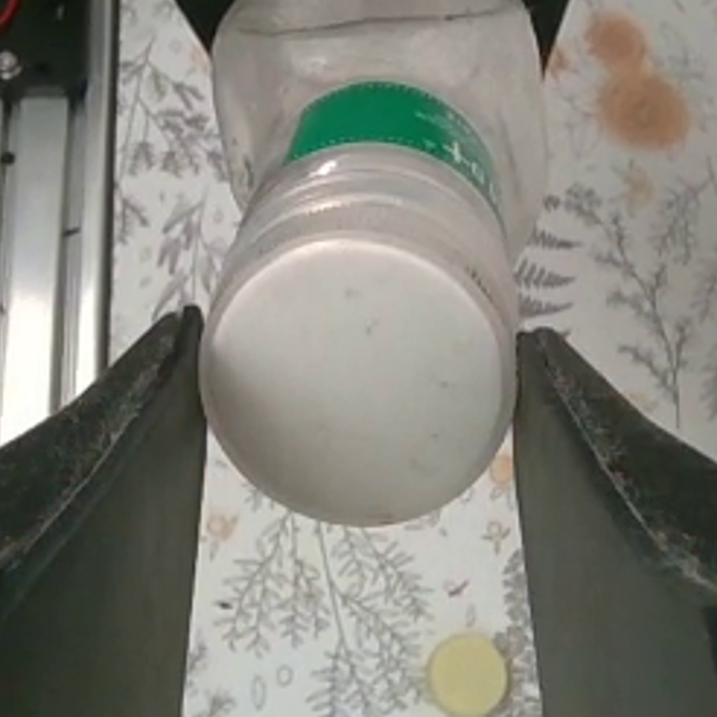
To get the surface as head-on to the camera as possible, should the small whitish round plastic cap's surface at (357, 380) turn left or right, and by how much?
Turn it 3° right
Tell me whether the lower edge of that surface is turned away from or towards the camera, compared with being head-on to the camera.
Away from the camera
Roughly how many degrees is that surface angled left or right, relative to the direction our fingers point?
2° left
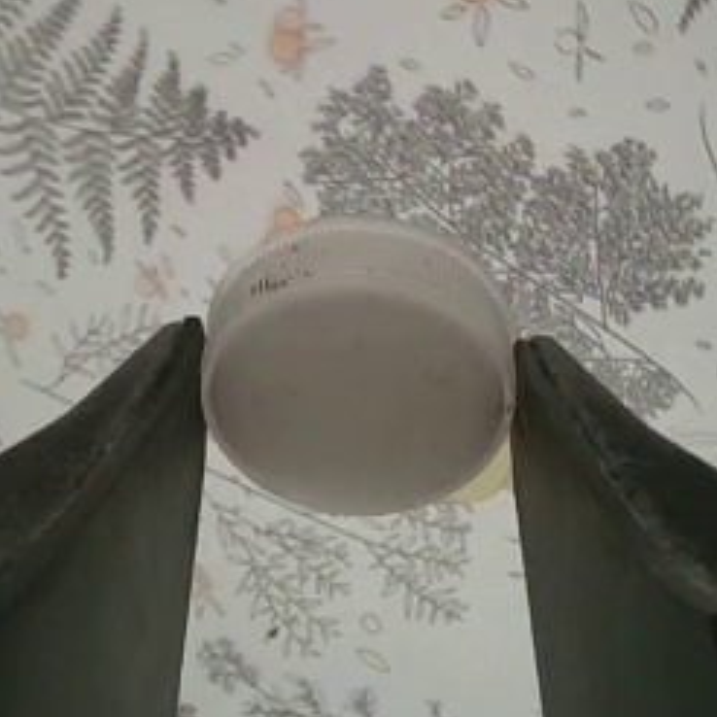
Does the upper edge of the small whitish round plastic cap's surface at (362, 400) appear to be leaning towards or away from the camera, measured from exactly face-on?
Towards the camera
